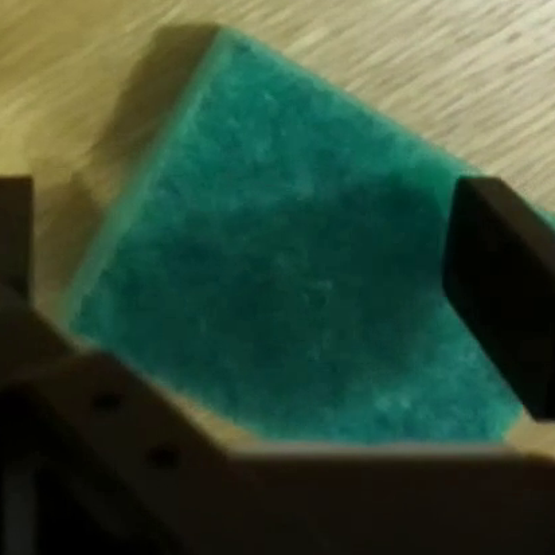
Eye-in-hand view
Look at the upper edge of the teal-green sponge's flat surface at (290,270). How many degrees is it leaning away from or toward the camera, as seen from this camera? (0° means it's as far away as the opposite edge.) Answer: Toward by 18 degrees.
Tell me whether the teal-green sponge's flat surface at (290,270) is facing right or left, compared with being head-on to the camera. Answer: Right.
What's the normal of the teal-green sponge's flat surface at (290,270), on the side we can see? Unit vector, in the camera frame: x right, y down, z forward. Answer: [0.23, 0.31, -0.92]
